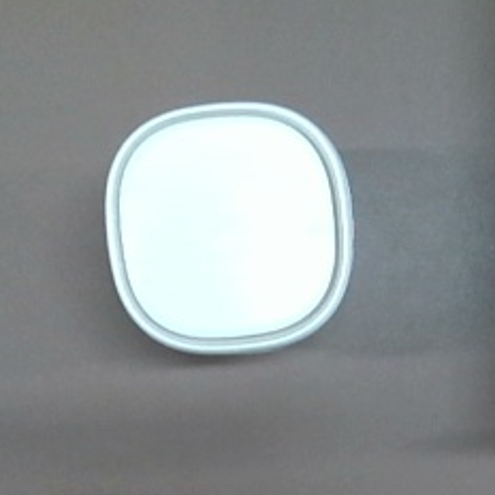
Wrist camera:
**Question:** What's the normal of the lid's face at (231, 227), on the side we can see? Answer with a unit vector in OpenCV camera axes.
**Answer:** (-0.04, -0.06, -1.00)

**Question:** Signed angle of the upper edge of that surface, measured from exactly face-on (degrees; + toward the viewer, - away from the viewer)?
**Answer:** -5

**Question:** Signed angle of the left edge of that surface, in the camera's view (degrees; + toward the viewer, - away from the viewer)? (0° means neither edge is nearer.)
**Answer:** -4

